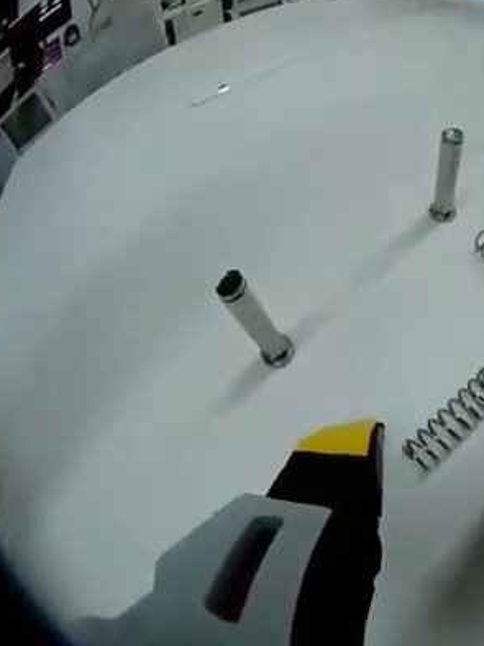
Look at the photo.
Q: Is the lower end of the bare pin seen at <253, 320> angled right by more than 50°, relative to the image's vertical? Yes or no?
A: No
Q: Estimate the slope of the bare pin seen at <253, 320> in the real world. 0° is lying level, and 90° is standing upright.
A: 88°
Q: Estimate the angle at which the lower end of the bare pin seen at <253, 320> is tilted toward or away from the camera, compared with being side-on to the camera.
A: Away by 56°
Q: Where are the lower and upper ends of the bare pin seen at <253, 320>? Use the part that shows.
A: <287, 362> and <223, 275>
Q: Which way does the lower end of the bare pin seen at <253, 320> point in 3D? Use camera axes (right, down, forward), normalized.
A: [0.39, 0.46, 0.80]
